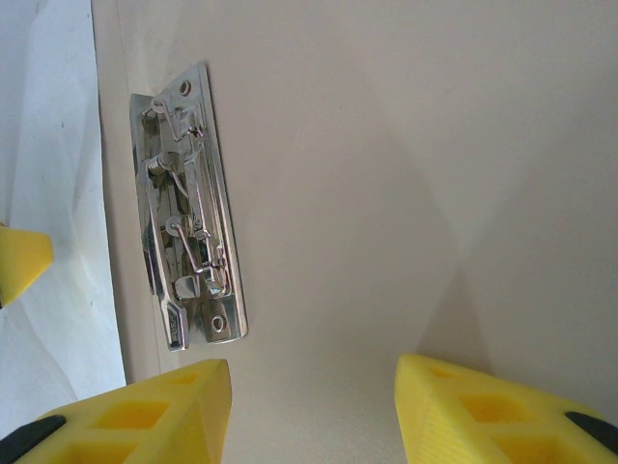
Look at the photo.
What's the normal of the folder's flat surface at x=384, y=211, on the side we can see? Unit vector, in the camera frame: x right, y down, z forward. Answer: (-0.56, -0.03, -0.83)
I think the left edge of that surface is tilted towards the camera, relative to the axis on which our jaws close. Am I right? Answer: No.
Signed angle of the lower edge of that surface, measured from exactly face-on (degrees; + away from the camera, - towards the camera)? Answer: -5
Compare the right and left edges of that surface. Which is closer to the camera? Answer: Right.
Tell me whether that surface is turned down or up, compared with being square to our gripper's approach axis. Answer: Up.
